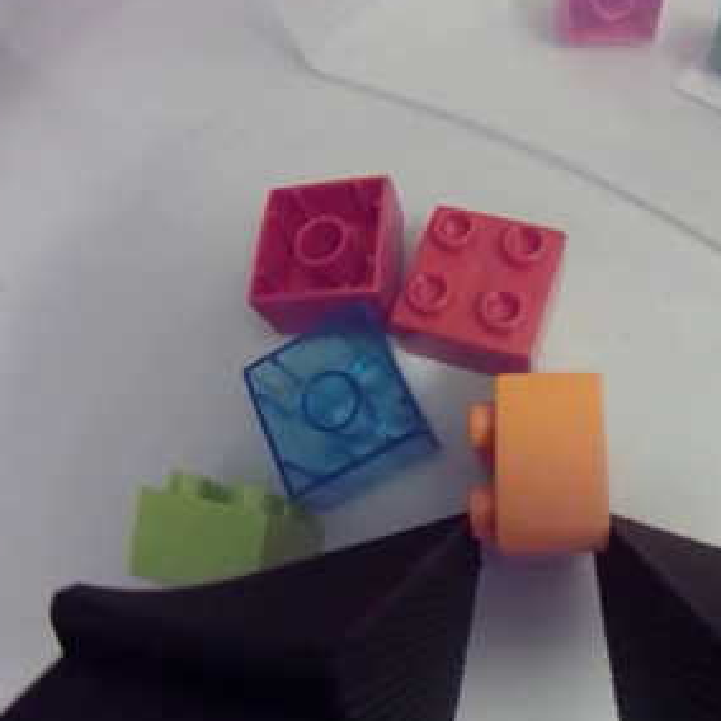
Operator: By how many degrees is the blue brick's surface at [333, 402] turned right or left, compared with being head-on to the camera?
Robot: 15 degrees left.
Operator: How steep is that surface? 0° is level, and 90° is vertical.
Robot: 5 degrees.
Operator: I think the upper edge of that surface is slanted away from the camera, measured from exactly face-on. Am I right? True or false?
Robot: True.
